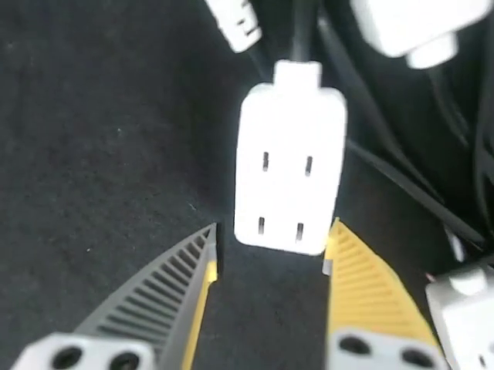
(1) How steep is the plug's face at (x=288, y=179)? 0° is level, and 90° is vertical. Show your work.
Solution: Normal (right, down, forward): [-0.10, 0.46, -0.88]
Up: [0.02, 0.45, -0.89]
Result: 7 degrees
